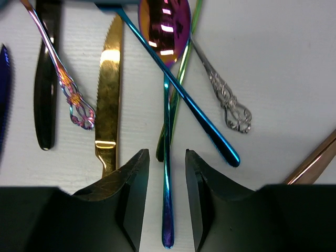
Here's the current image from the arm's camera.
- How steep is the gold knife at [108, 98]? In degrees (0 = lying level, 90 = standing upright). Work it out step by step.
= Ends: upper [114, 14]; lower [104, 177]
Axis, lower to upper (right, down, forward): (0.09, -0.99, -0.12)
Up: (-0.02, 0.12, -0.99)
Result: 0°
